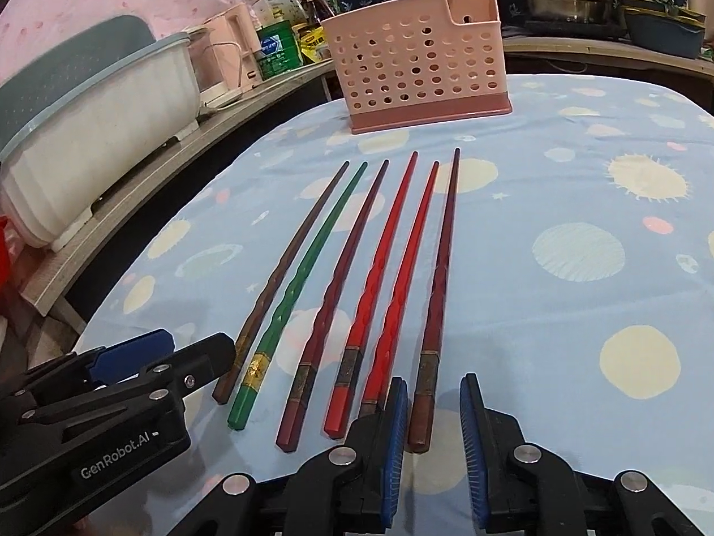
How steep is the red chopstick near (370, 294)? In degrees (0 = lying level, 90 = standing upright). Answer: 0°
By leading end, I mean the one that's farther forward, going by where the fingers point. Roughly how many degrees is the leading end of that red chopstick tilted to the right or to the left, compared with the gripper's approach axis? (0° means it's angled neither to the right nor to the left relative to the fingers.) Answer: To the right by 6°
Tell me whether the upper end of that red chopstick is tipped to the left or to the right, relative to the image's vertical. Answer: To the right
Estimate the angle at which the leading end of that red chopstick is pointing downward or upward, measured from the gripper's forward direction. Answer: Upward by 33°
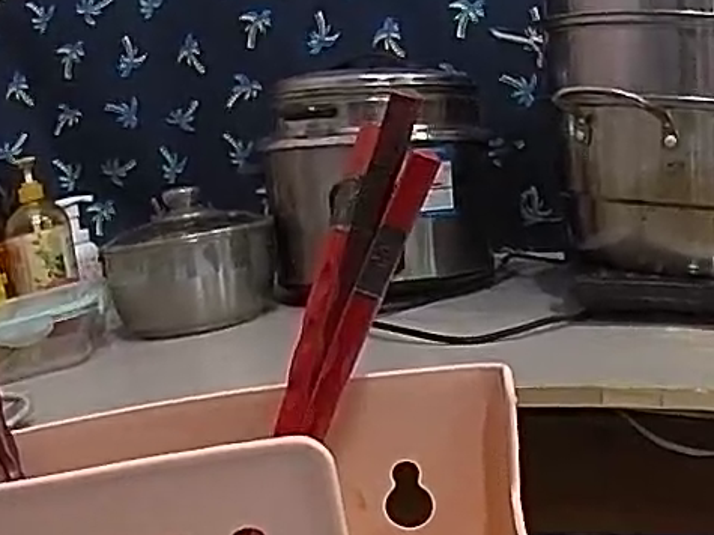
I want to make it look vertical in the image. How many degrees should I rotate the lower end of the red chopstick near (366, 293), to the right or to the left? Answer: Turn it to the right by 22°
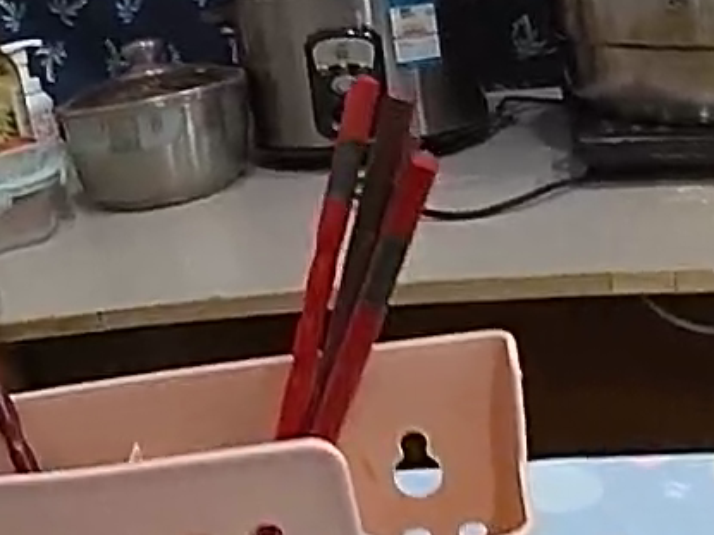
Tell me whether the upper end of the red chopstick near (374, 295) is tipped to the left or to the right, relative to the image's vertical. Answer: To the right
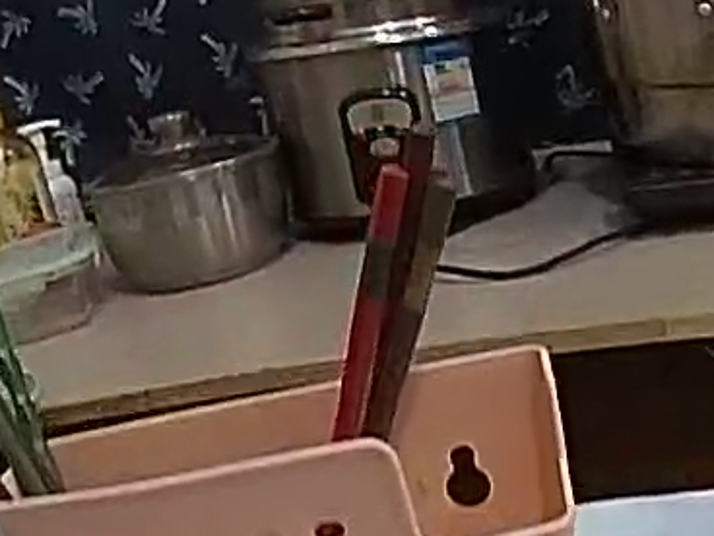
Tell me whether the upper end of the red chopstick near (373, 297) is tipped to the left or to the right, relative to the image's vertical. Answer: To the right
